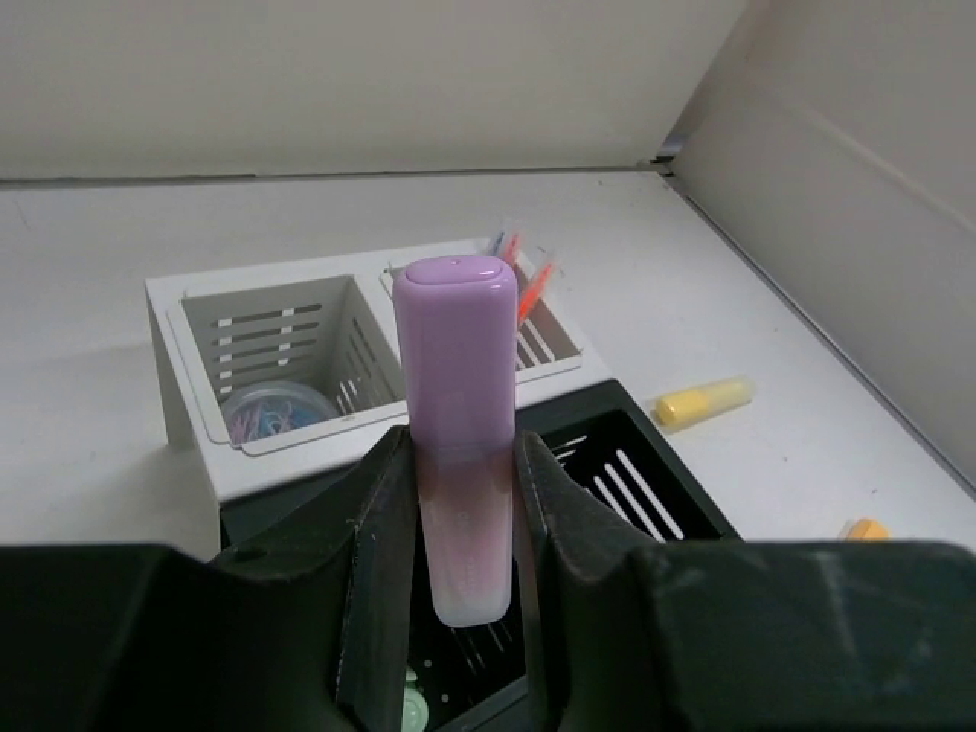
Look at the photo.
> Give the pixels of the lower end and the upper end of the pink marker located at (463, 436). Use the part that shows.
(477, 625) and (451, 256)
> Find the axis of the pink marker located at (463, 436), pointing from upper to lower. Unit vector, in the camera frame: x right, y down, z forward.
x=0.03, y=0.82, z=0.58
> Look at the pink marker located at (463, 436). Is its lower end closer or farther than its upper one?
Farther
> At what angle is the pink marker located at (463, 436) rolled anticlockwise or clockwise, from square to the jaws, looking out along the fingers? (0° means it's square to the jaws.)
Anticlockwise by 1 degree
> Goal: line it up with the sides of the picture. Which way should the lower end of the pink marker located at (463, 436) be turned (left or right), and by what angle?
Turn it left by 4 degrees
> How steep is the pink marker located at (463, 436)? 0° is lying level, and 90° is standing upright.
66 degrees
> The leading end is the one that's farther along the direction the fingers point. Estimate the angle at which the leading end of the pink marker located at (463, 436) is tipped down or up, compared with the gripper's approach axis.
Up by 75 degrees
